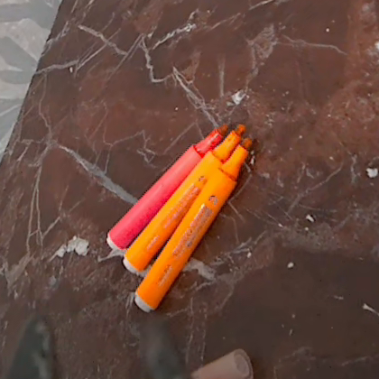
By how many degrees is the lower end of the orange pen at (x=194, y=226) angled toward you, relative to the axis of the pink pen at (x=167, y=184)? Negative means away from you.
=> 12
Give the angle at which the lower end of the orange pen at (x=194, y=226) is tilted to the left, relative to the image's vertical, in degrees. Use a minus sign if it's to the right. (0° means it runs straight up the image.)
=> 33
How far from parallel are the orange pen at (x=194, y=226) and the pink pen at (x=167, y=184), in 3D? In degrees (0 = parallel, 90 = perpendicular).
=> 16 deg.
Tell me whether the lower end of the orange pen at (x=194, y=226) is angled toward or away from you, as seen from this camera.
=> Away.
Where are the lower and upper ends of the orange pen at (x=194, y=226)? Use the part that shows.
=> (x=141, y=309) and (x=245, y=148)
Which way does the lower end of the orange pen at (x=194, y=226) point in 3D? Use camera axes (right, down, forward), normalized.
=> x=-0.57, y=0.80, z=0.16
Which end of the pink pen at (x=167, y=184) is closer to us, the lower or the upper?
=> The upper end.
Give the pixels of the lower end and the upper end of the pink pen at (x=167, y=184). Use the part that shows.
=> (x=111, y=246) and (x=222, y=124)
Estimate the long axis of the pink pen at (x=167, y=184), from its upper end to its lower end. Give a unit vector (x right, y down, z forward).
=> x=-0.66, y=0.65, z=0.37
